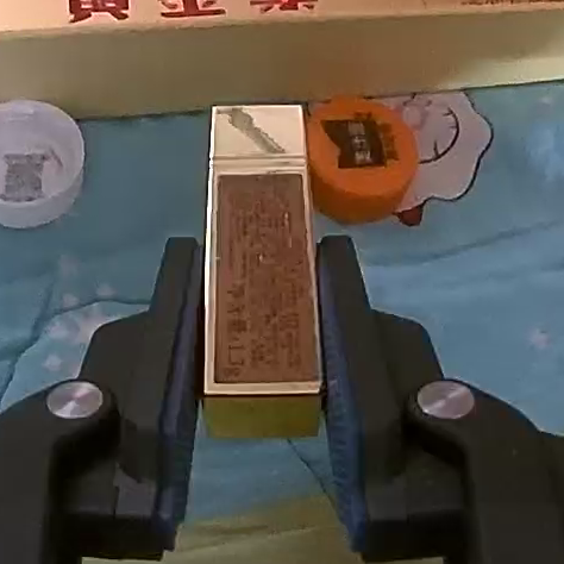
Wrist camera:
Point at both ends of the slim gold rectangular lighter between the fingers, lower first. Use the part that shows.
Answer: (267, 437) and (253, 105)
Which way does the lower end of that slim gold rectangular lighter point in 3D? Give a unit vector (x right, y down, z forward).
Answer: x=0.05, y=0.90, z=-0.43
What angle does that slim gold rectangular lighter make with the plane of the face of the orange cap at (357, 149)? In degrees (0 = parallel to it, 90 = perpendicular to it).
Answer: 3 degrees
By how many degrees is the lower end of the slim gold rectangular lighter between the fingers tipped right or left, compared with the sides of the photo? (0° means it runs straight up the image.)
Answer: 2 degrees right
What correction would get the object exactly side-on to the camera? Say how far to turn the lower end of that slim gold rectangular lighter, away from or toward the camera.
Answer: Turn it 28 degrees away from the camera
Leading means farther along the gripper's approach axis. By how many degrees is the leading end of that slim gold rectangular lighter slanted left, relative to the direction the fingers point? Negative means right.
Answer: 3
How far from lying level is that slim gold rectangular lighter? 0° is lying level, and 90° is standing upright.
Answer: 0 degrees
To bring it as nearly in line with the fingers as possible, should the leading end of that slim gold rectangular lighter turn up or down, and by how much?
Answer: Turn it 33 degrees down
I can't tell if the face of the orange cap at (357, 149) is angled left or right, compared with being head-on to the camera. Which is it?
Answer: Right
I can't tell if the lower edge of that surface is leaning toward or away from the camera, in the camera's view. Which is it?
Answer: Toward
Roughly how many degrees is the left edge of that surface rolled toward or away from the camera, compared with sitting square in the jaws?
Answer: 9 degrees toward
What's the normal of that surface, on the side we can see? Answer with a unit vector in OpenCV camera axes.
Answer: x=0.18, y=-0.38, z=-0.91
